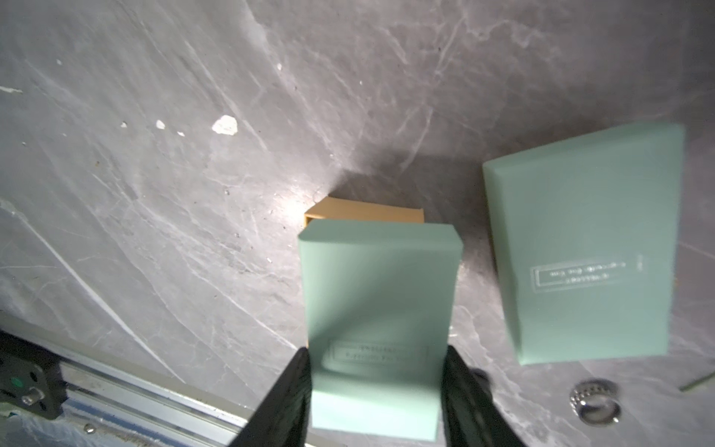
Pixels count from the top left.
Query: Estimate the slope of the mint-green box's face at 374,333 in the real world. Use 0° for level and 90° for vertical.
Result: 8 degrees
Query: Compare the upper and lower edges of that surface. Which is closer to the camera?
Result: Upper
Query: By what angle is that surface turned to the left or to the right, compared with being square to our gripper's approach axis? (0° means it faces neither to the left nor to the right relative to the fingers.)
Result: 3 degrees left
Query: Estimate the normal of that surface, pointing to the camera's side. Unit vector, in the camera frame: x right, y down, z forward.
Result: [-0.10, 0.30, -0.95]
